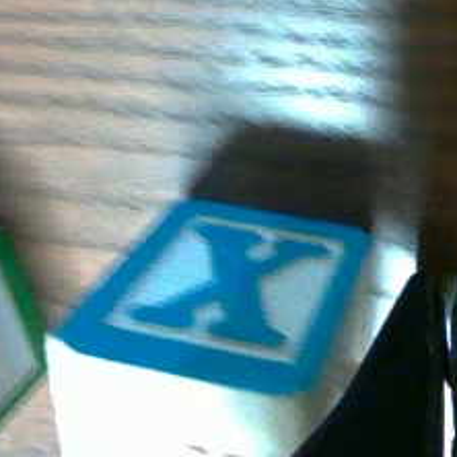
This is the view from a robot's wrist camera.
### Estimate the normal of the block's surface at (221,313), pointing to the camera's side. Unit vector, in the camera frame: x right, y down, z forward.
(-0.13, -0.75, -0.65)

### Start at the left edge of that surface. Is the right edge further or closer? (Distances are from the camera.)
closer

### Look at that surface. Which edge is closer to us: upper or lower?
the lower edge

